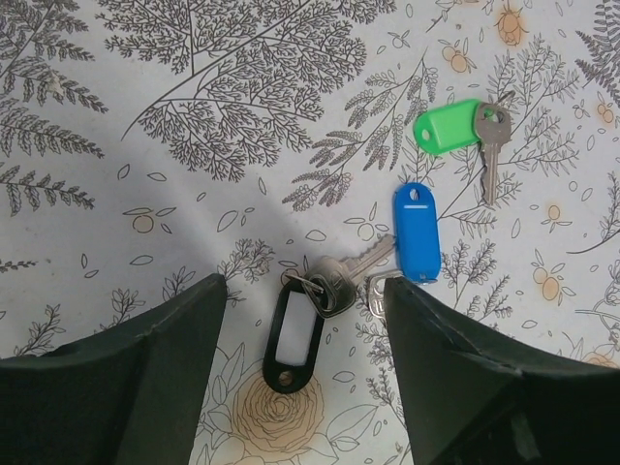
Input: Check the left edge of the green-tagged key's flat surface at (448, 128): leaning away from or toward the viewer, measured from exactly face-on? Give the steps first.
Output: Normal (right, down, forward): [0.27, -0.07, -0.96]
Result: Toward.
